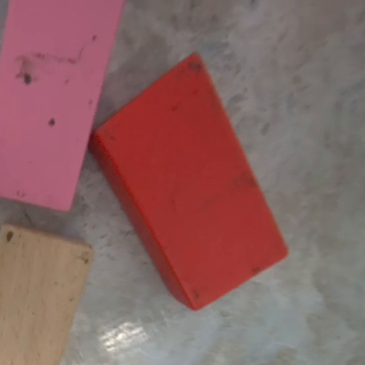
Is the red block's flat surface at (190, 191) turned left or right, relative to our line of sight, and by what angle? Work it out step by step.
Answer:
Normal (right, down, forward): x=0.40, y=0.01, z=-0.92
Result: Right by 25 deg
